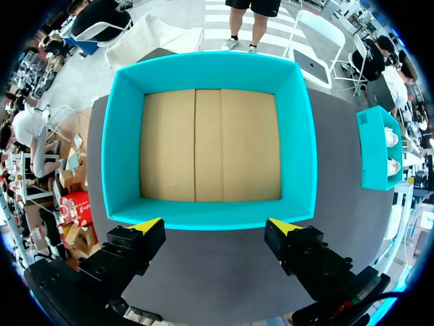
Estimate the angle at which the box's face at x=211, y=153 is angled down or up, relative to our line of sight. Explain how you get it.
Normal (right, down, forward): [0.02, -0.02, -1.00]
Result: 5 degrees up
